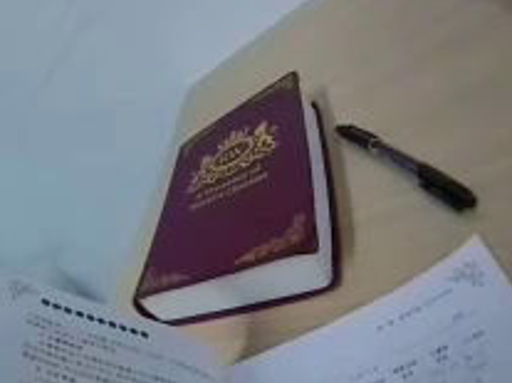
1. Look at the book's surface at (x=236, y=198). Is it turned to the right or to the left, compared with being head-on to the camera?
left
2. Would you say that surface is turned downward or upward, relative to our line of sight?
up
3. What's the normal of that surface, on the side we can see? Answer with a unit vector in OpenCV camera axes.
[-0.54, -0.65, -0.54]
